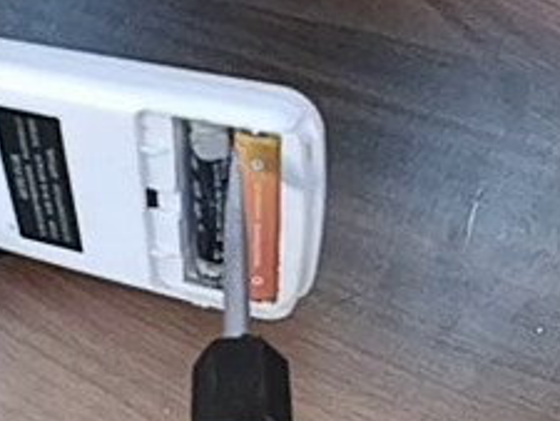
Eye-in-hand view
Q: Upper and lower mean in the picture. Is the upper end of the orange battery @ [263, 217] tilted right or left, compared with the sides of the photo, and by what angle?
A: Left by 2°
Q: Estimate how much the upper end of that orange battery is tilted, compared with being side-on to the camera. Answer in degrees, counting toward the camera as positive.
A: 39
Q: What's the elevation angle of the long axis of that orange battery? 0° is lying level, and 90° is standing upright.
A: 43°
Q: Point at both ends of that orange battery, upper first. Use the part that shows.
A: [260, 132] and [266, 302]
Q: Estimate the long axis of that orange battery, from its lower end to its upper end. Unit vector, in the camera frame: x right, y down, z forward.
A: x=-0.02, y=-0.79, z=-0.61
